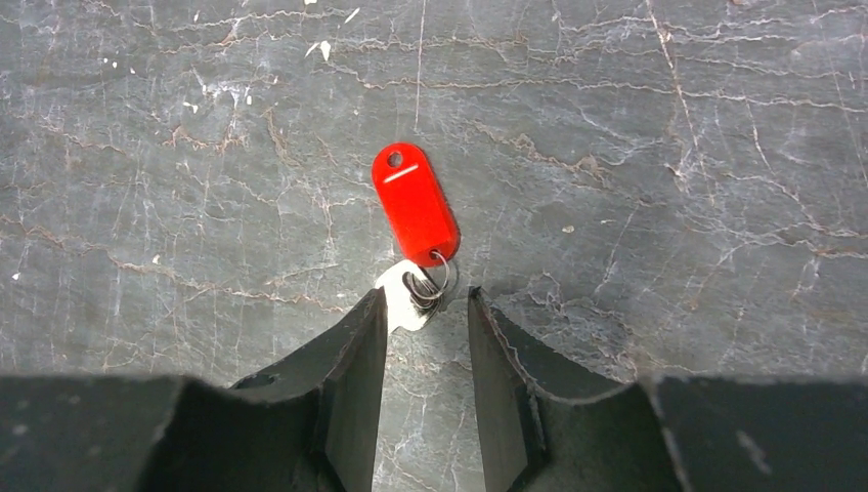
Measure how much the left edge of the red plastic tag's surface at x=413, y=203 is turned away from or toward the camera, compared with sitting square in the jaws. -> 15° away
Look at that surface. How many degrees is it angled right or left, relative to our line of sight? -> 17° left
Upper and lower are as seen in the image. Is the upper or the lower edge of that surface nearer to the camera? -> lower
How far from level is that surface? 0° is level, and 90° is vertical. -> 5°
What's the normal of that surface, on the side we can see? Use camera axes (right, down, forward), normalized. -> [-0.25, -0.08, -0.97]
